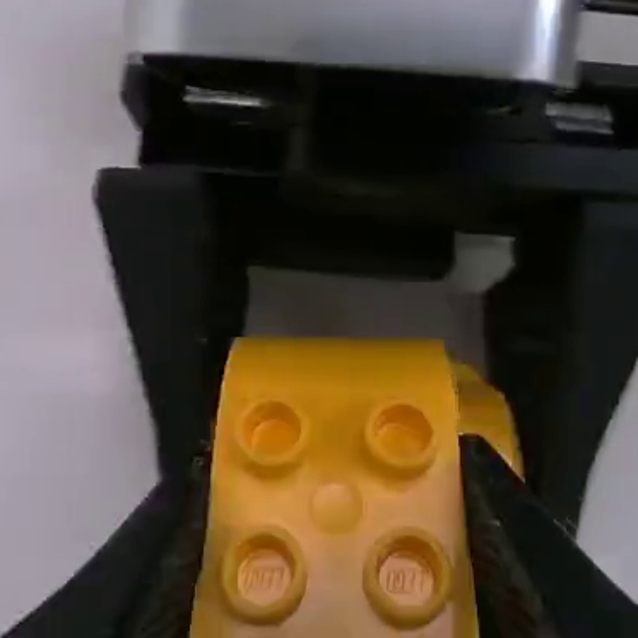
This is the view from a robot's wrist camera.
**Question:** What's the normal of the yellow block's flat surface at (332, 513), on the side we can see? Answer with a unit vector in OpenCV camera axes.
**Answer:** (0.00, -0.51, -0.86)

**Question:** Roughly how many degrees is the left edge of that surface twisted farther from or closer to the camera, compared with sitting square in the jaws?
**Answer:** 2 degrees closer to the camera

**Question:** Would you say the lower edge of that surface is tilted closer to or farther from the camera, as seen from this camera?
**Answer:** closer to the camera

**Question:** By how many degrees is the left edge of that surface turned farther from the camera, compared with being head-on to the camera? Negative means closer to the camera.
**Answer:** -1

